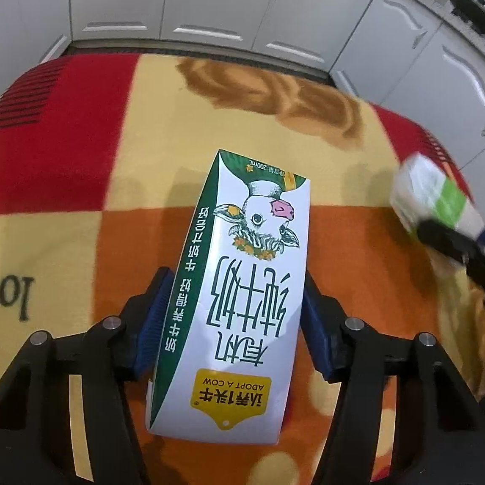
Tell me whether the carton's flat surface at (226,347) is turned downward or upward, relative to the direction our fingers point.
up
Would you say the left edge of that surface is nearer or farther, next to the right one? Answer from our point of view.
nearer
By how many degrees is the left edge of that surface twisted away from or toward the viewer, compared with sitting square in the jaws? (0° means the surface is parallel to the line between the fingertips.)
toward by 14 deg
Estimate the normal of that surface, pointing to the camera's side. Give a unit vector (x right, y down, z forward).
x=0.29, y=-0.29, z=-0.91
